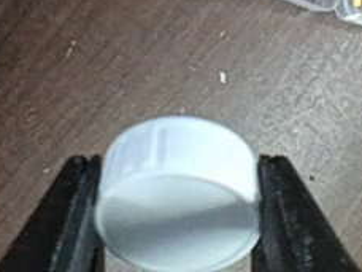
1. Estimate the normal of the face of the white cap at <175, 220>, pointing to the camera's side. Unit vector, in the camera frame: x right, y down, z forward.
[-0.01, 0.64, -0.77]
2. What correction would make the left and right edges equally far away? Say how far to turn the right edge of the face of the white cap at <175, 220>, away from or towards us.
turn it away from us by 2°
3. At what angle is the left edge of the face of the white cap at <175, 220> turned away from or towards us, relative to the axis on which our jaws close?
away by 1°
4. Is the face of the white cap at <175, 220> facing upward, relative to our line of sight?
no
